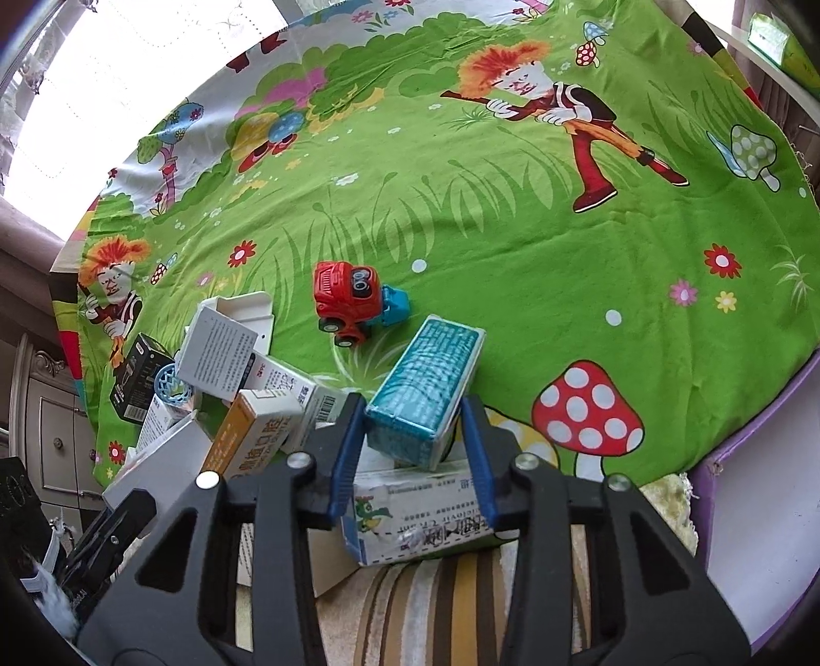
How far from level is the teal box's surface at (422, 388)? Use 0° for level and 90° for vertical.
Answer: 37 degrees.
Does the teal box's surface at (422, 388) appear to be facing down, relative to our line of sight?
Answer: No.
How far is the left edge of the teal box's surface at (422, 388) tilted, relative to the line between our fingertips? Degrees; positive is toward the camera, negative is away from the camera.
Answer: 3
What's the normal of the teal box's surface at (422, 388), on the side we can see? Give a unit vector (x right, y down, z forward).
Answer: (0.05, -0.78, -0.63)
